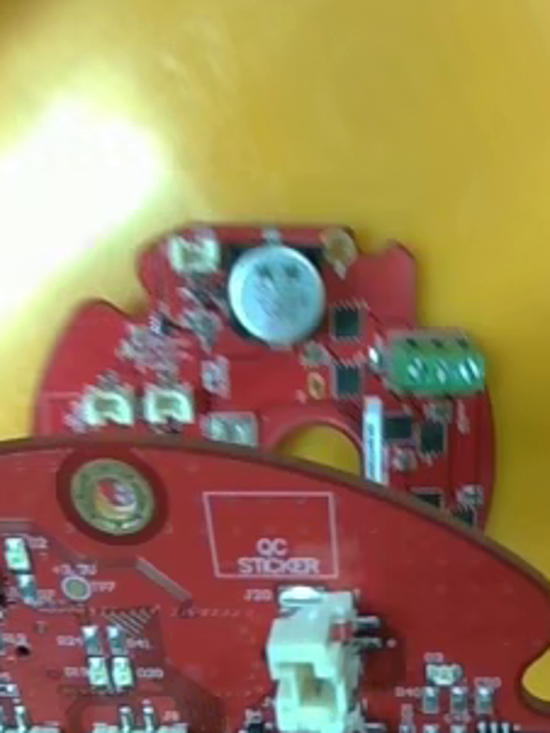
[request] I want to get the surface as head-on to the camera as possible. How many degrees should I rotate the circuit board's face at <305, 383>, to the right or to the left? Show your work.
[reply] Normal (right, down, forward): [0.06, 0.13, -0.99]
Result: Turn it 5 degrees to the left.
